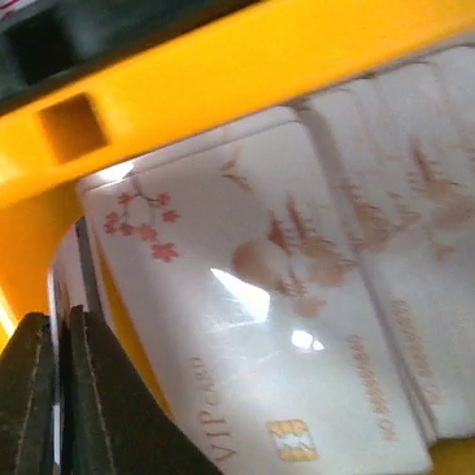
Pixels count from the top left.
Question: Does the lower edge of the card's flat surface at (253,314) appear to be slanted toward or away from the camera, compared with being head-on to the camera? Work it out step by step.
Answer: Normal (right, down, forward): x=0.20, y=0.26, z=-0.94
Result: away

